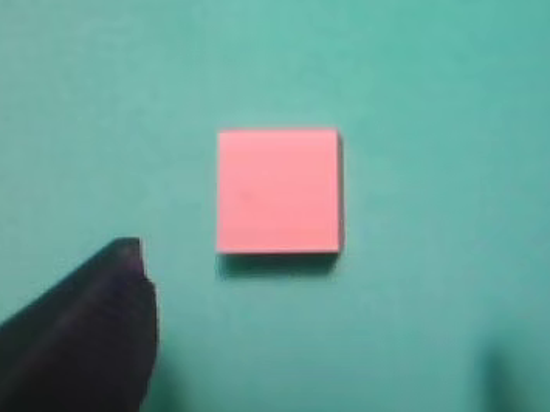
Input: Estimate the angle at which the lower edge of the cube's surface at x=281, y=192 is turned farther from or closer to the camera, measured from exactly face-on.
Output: Closer by 1 degree.
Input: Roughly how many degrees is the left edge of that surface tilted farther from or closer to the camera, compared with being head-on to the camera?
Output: Farther by 8 degrees.
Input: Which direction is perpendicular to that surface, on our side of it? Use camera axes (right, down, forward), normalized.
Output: (-0.15, 0.00, -0.99)
